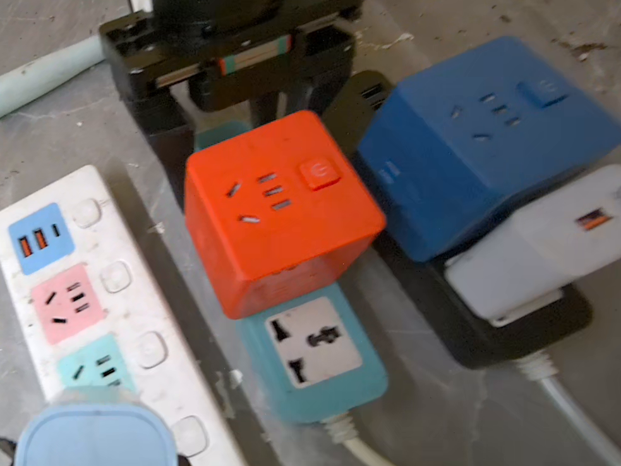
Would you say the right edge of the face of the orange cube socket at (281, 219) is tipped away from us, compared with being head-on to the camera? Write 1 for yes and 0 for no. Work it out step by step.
Normal (right, down, forward): (0.23, -0.39, -0.89)
Result: 1
